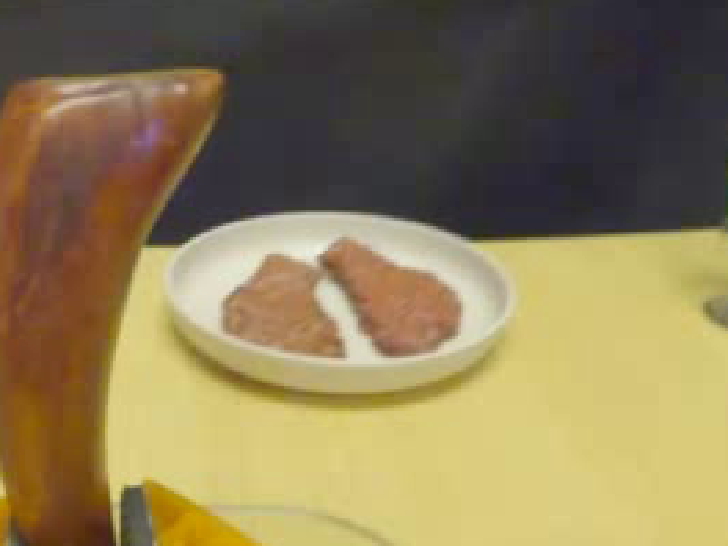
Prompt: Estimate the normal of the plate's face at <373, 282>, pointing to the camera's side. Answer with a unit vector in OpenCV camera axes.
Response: [0.09, -0.88, -0.47]

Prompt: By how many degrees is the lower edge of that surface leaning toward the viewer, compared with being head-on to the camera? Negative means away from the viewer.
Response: 61

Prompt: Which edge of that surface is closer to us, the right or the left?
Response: left

